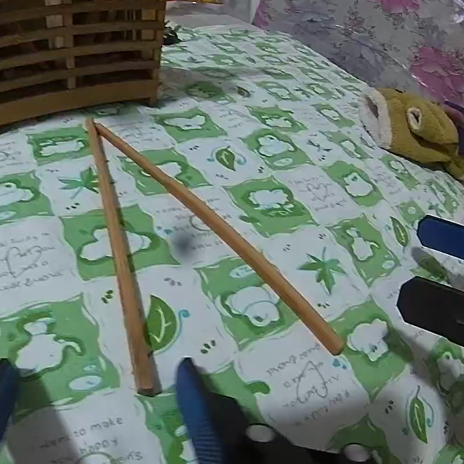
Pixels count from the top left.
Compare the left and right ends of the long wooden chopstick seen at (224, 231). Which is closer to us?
Right.
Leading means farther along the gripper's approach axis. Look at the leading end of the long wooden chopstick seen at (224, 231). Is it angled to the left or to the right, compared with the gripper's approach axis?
Left.
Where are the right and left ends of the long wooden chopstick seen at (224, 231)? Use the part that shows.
(341, 351) and (94, 125)
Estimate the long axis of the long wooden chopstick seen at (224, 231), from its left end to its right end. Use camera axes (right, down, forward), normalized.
[0.70, 0.62, -0.35]
